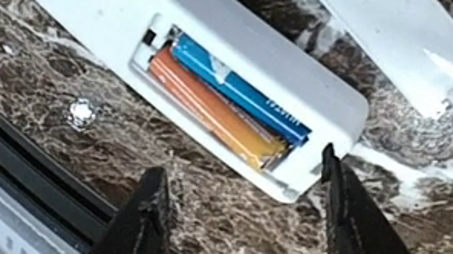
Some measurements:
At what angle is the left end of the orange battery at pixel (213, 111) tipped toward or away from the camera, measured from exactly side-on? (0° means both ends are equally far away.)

away by 9 degrees

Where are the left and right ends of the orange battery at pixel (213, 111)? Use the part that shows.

(153, 57) and (275, 162)

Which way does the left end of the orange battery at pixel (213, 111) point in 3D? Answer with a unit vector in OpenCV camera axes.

(-0.75, -0.65, 0.12)

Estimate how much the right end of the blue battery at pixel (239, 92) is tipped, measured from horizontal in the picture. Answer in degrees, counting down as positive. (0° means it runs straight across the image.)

37

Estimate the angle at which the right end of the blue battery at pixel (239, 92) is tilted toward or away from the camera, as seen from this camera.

toward by 2 degrees

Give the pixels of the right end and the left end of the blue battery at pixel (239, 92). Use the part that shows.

(305, 140) and (174, 42)

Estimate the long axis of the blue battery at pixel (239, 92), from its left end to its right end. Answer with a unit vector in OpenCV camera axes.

(0.79, 0.61, -0.01)

